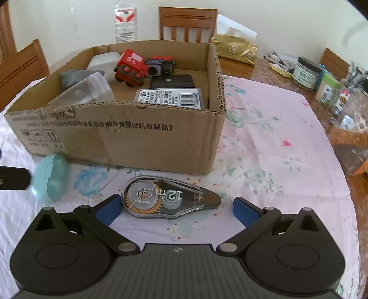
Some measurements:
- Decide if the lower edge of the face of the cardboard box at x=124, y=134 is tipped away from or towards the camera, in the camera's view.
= away
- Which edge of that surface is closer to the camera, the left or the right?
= right
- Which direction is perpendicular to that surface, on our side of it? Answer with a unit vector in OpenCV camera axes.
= [-0.09, 0.73, -0.68]
